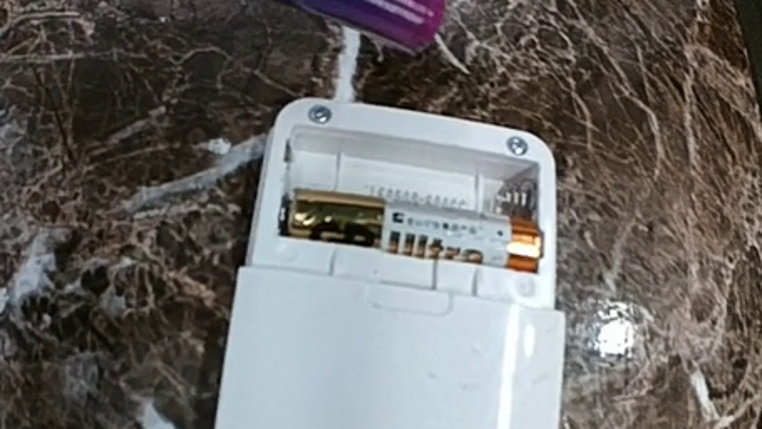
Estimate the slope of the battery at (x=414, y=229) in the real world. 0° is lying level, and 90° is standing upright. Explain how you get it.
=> Ends: right (x=543, y=250); left (x=284, y=213)
Axis, left to right (right, down, forward): [0.99, 0.13, 0.00]
Up: [0.11, -0.37, -0.92]
Result: 4 deg
